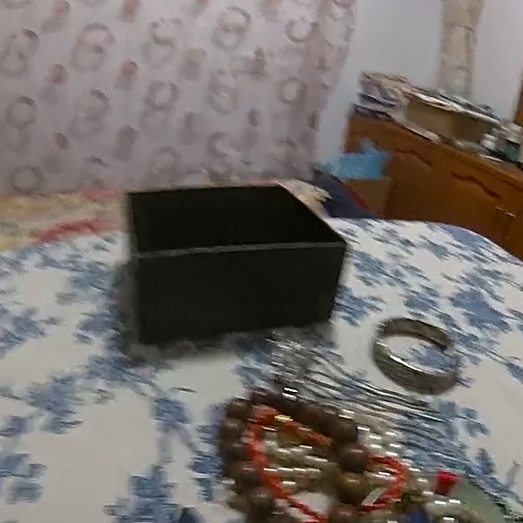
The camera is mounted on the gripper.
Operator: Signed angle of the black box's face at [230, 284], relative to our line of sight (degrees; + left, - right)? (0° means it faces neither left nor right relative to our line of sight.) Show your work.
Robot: Normal (right, down, forward): [0.30, 0.45, -0.84]
Result: -16
